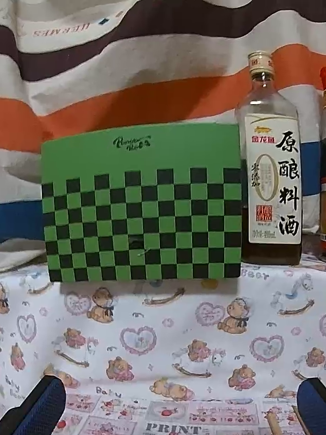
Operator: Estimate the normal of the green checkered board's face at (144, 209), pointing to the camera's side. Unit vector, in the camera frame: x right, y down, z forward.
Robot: x=-0.09, y=0.05, z=-0.99
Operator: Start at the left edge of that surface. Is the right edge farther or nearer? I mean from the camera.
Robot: Nearer
